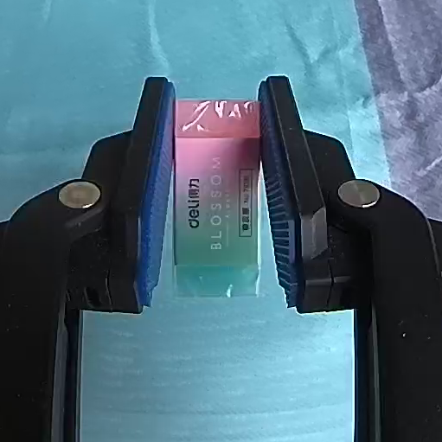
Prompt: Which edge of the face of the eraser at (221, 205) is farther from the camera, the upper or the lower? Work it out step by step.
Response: Normal (right, down, forward): (0.07, 0.28, -0.96)
Result: The lower edge

